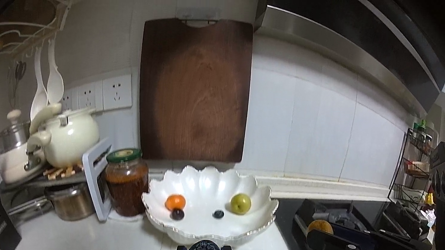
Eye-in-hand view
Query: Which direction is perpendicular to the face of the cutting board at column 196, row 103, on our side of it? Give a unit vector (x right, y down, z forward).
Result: x=0.12, y=0.13, z=-0.98
